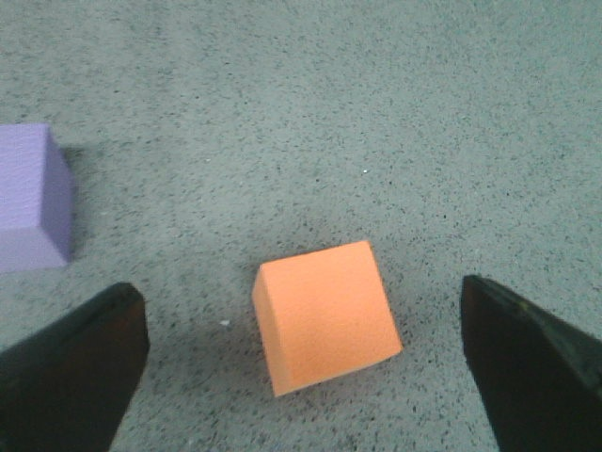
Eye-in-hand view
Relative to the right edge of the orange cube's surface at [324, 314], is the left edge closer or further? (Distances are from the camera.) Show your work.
Normal (right, down, forward): (0.17, -0.39, -0.90)
Result: Closer
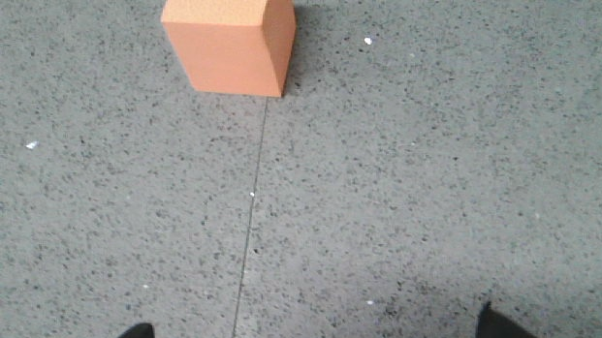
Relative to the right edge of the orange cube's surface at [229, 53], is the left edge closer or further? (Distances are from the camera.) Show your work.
Normal (right, down, forward): (-0.16, 0.87, -0.47)
Result: Further
